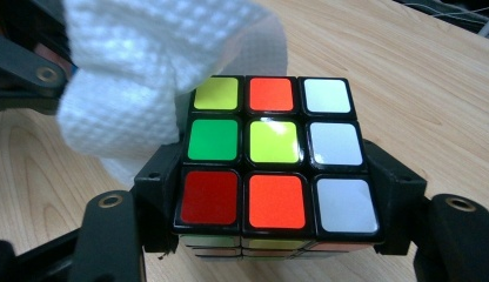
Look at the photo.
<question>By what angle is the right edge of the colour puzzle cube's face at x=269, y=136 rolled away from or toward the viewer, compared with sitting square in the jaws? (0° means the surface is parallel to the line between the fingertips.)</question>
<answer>1 deg toward.</answer>
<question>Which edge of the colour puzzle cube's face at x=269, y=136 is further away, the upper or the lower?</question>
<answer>Upper.</answer>
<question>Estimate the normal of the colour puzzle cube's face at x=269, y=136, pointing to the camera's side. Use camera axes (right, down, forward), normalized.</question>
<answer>[0.01, -0.47, -0.88]</answer>
